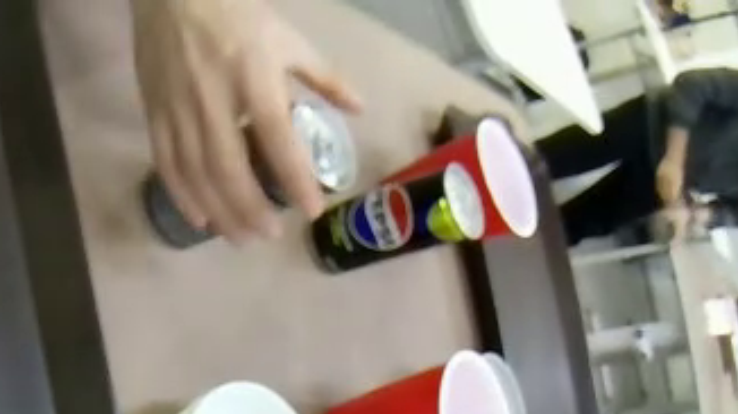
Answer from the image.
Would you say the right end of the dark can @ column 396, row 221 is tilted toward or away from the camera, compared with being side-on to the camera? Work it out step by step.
Ends: right column 480, row 197; left column 313, row 247
Axis, left to right (right, down, forward): (0.84, -0.29, -0.46)
Result: Toward
